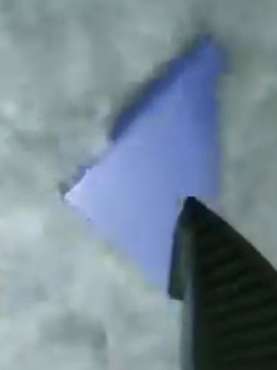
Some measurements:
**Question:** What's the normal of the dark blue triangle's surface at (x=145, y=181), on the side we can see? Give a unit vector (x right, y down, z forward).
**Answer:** (0.07, 0.56, -0.83)

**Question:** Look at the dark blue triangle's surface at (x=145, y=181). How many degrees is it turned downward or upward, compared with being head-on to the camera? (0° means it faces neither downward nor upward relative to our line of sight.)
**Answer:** 34° down

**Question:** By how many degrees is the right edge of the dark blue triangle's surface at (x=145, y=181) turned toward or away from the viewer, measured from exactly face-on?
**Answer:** 5° away

